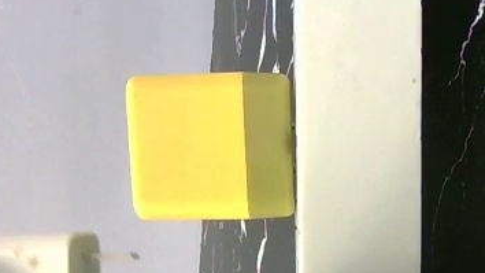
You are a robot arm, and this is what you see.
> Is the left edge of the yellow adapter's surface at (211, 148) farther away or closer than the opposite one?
farther away
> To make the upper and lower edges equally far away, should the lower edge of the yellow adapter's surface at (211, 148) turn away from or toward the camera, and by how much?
turn it away from the camera by 5 deg
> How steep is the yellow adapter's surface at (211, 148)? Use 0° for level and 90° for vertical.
64 deg
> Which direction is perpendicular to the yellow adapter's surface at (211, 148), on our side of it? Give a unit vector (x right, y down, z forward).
(-0.17, -0.11, -0.98)
